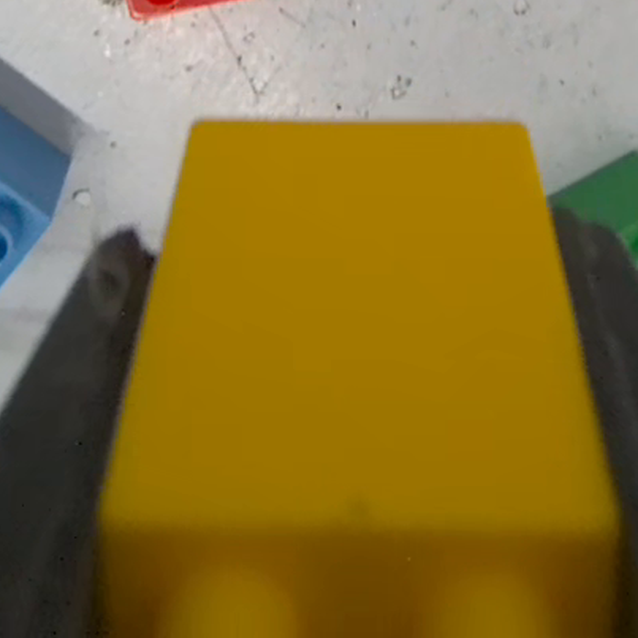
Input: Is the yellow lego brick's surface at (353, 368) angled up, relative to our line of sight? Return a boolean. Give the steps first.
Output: Normal (right, down, forward): (0.02, -0.69, -0.73)
Result: true
